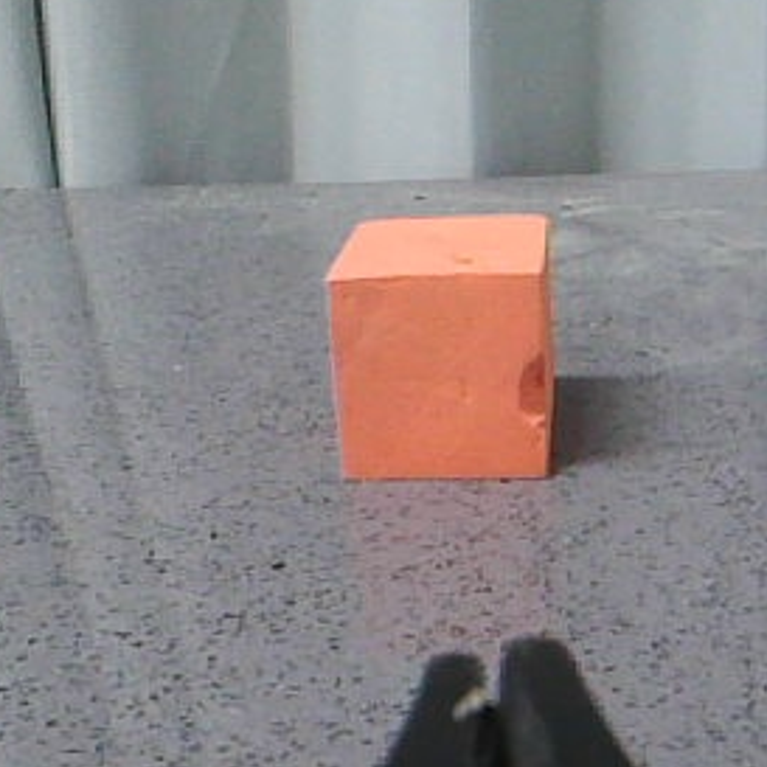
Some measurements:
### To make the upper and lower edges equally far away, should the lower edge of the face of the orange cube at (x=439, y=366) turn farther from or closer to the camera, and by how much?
turn it closer to the camera by 21°

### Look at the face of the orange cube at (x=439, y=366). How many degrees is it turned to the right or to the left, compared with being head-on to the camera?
to the left by 7°

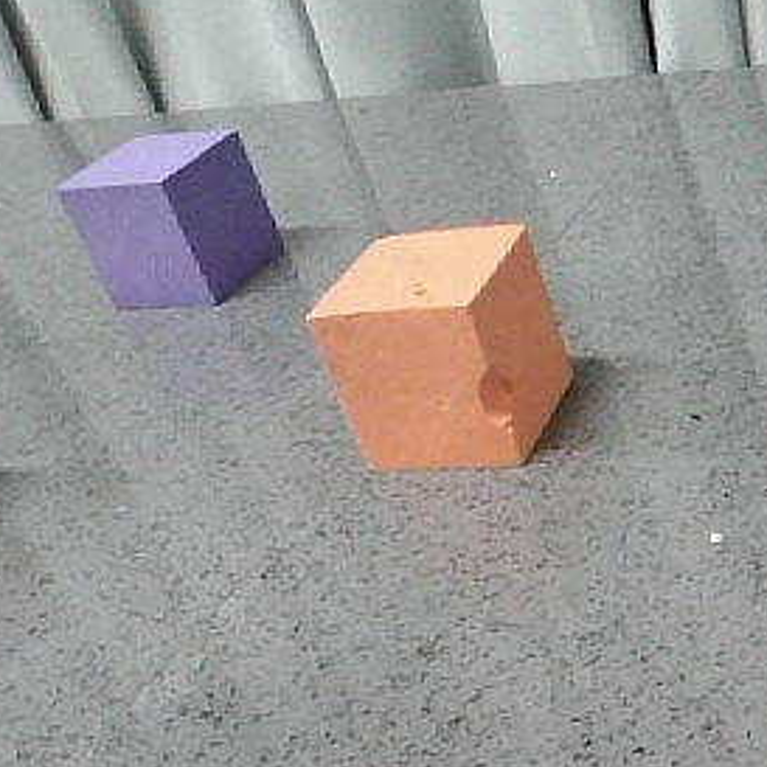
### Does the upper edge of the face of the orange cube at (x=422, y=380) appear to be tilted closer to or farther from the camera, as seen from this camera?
closer to the camera

